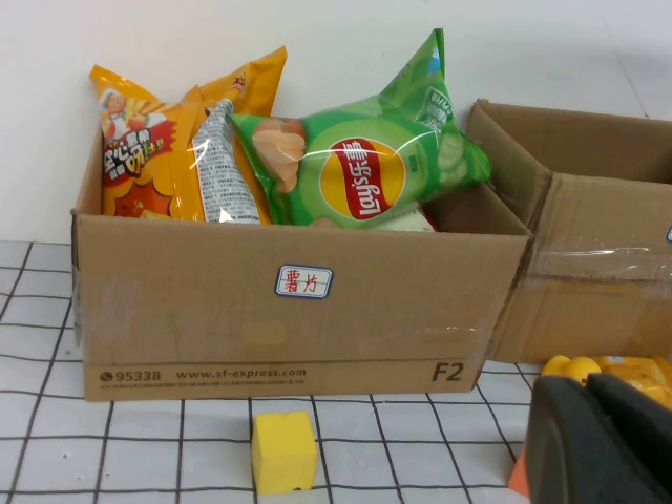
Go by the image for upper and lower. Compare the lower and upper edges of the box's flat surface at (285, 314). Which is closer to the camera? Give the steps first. Normal (right, down, forward): [0.22, 0.55, -0.81]
Result: The upper edge.
